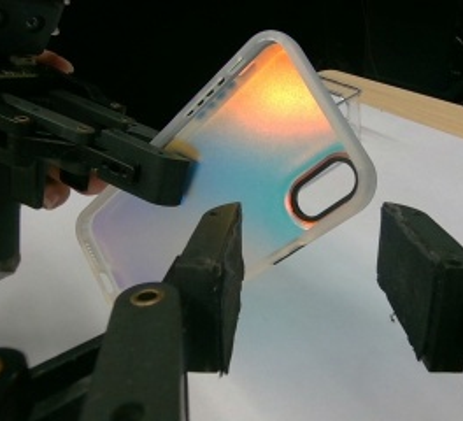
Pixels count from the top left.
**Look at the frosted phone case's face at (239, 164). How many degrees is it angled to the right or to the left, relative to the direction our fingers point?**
Left by 30°

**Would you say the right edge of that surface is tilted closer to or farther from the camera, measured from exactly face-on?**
Closer

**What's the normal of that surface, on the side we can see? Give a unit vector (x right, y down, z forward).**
(-0.59, 0.10, -0.80)

